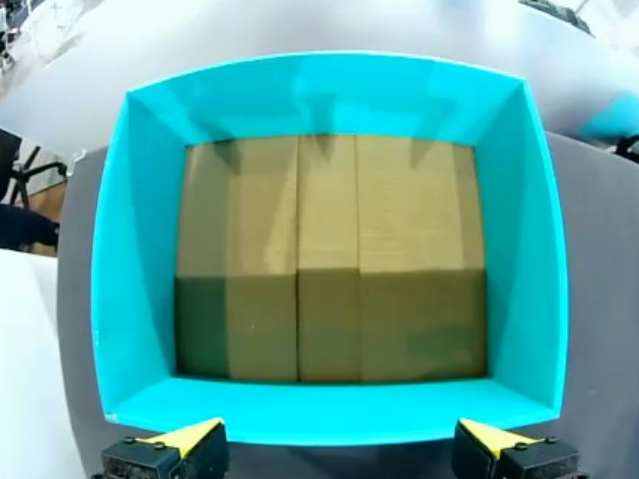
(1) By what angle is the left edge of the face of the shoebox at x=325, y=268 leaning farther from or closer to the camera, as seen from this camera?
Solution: Farther by 2°
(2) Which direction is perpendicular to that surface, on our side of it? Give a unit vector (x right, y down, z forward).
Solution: [-0.06, -0.20, -0.98]
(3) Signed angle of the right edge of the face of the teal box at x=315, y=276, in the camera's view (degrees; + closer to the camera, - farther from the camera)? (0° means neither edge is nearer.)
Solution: 4
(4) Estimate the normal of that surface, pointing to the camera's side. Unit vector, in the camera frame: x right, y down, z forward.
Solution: [-0.06, -0.20, -0.98]
